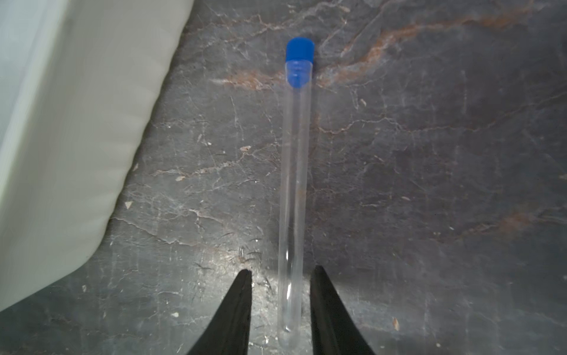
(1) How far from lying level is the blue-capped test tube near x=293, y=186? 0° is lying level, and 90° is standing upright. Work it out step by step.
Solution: Ends: lower x=287, y=349; upper x=298, y=37
Axis, upper to lower (right, down, forward): [-0.04, 1.00, 0.06]
Up: [-0.10, 0.05, -0.99]
Result: 0 degrees.
